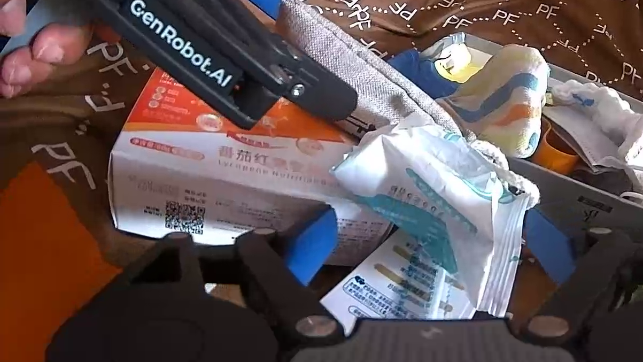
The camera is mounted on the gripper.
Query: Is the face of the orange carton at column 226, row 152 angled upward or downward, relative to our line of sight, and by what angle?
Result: 47° up
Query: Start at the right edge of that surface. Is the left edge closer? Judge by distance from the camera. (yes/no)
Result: yes
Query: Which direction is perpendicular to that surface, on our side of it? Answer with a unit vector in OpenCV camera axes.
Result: x=0.29, y=-0.68, z=-0.67
